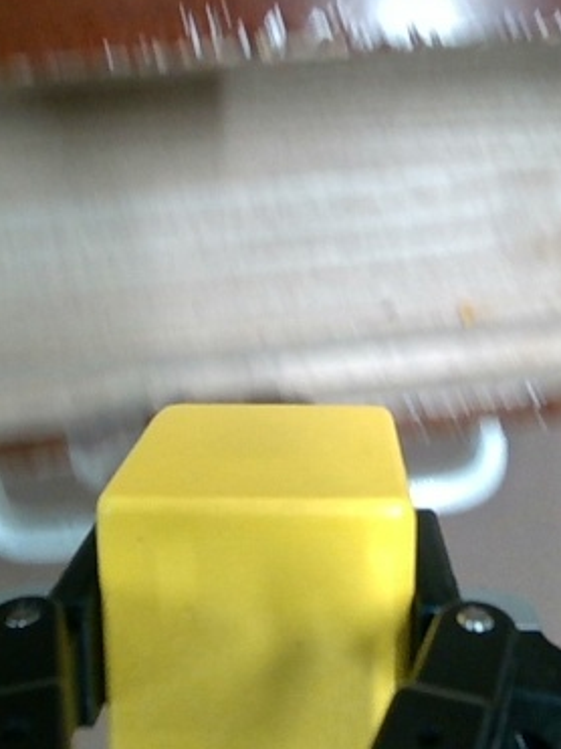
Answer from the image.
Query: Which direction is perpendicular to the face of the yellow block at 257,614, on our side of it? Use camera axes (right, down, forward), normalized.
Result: x=-0.06, y=0.24, z=-0.97
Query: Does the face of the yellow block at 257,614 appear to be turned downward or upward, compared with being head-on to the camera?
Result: Down.
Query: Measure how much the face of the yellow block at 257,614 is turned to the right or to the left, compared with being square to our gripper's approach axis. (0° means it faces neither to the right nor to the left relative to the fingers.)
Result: Left by 1 degree.
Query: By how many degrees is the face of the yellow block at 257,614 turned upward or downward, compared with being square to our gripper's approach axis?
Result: Up by 1 degree.
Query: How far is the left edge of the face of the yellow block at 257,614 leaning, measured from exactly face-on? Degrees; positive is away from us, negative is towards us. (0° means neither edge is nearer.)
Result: 6
